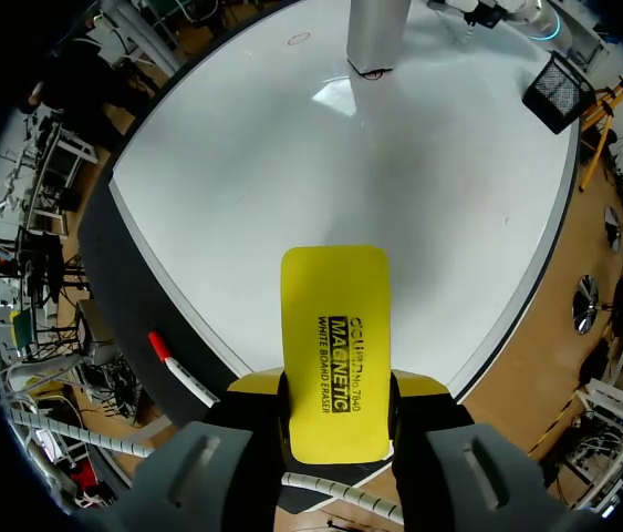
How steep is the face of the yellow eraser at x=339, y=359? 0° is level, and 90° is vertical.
11 deg
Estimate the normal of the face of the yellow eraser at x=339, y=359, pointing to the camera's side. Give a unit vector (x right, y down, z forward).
[-0.08, -0.22, -0.97]
